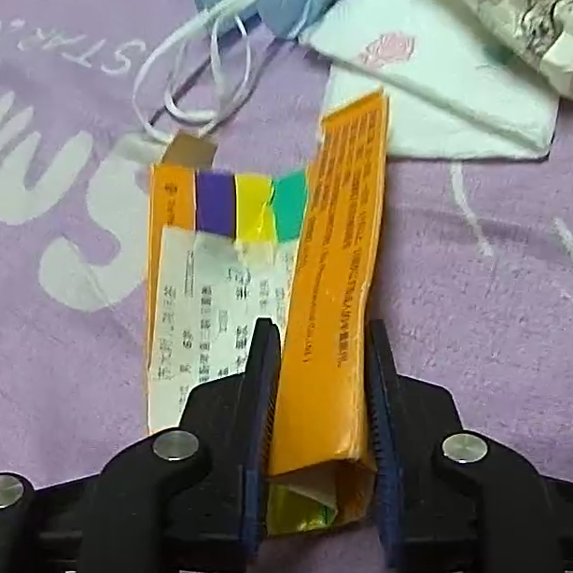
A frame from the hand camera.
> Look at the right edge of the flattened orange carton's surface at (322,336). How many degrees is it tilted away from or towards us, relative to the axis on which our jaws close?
33° towards
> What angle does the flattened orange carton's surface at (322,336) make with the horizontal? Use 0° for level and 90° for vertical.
27°
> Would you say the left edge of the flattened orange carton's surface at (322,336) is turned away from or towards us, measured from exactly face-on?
away
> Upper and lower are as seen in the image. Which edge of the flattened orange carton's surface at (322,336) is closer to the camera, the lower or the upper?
lower
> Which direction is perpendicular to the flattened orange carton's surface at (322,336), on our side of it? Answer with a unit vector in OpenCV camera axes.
(-0.58, -0.57, -0.58)
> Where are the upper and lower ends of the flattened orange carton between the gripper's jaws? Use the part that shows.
(358,87) and (307,482)
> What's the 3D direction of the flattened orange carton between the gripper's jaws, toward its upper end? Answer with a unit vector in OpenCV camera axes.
(0.16, -0.79, 0.59)
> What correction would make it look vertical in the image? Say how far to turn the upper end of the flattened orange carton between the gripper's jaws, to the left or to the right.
turn it 7° left
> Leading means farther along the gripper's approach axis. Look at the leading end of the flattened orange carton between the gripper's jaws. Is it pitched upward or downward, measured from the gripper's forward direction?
up
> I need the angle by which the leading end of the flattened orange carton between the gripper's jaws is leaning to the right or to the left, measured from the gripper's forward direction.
7° right
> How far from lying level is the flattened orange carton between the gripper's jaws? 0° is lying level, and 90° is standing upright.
12°
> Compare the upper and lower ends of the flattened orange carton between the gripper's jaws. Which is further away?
upper
